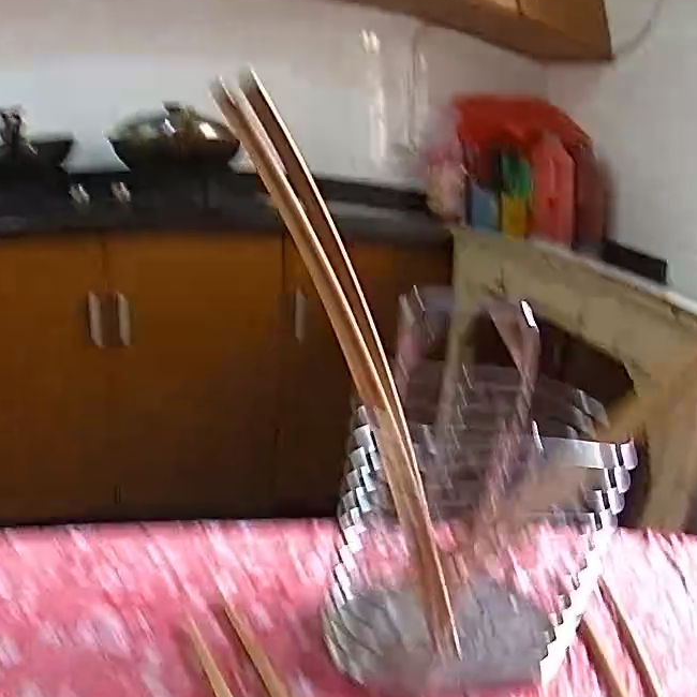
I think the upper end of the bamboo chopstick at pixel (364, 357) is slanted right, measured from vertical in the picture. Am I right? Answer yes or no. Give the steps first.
Ends: upper (225, 80); lower (445, 657)
Result: No
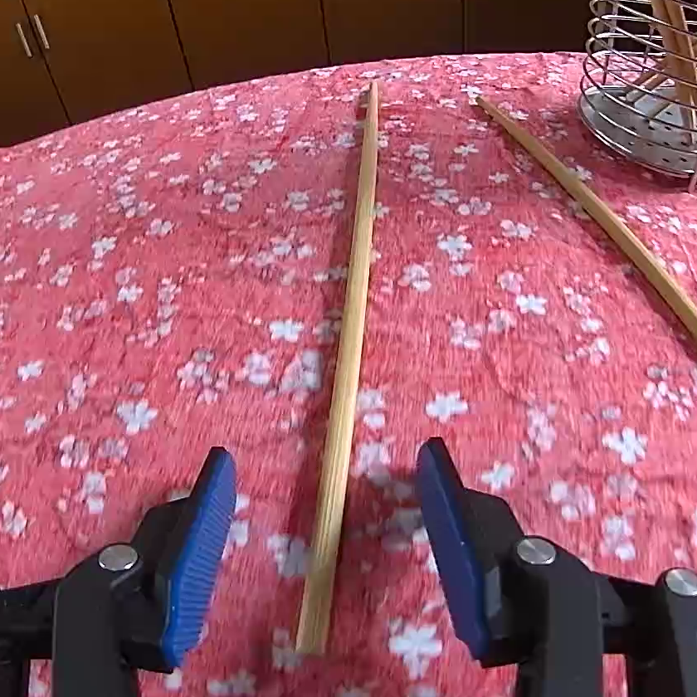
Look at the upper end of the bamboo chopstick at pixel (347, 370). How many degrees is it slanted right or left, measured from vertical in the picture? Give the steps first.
Ends: upper (377, 81); lower (311, 657)
Result: 6° right
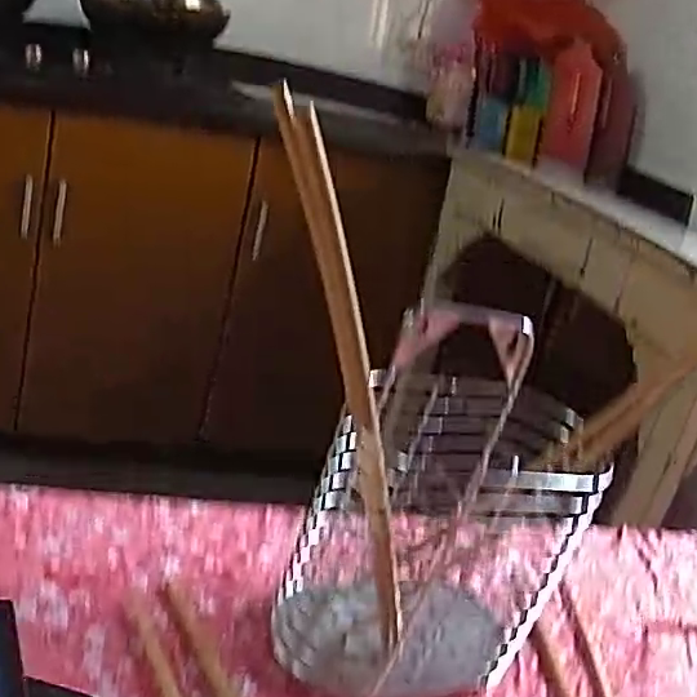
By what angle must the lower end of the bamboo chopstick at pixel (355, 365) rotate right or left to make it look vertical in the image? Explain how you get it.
Ends: lower (391, 656); upper (283, 81)
Result: Turn it 11° left
